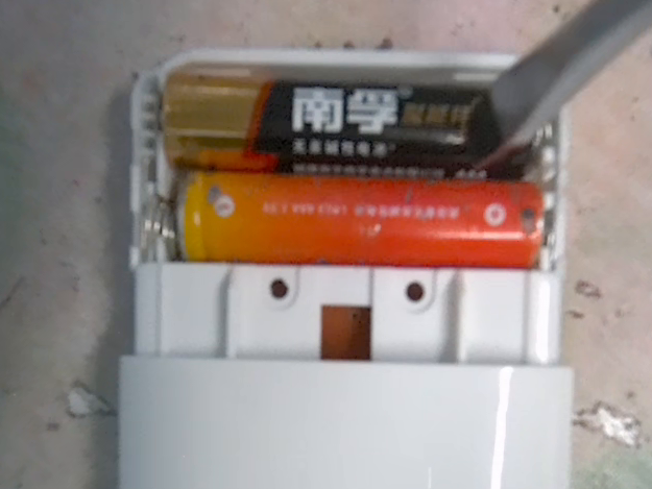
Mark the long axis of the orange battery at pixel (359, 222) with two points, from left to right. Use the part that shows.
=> (176, 217) and (545, 228)
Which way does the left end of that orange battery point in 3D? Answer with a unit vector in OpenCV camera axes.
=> x=-1.00, y=-0.03, z=0.03
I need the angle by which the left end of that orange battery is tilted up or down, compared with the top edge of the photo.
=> 2° up
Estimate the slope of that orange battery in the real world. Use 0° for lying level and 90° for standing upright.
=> 3°
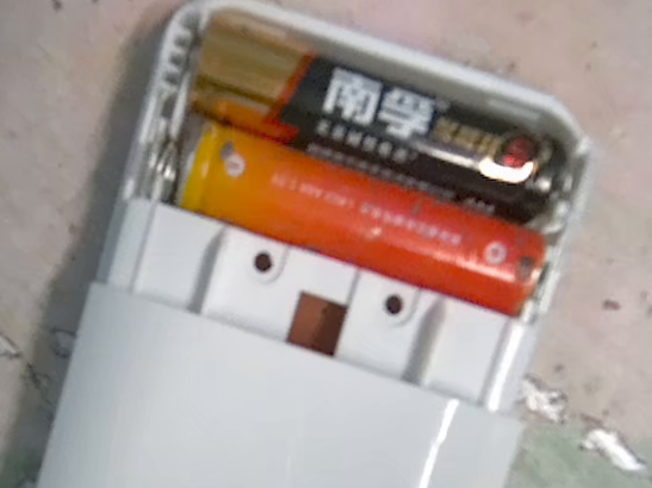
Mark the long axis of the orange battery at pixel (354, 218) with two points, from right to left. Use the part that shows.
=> (536, 283) and (183, 158)
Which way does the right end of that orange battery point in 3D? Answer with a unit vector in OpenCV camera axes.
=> x=0.94, y=0.33, z=0.13
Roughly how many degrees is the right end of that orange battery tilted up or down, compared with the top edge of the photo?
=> 20° down
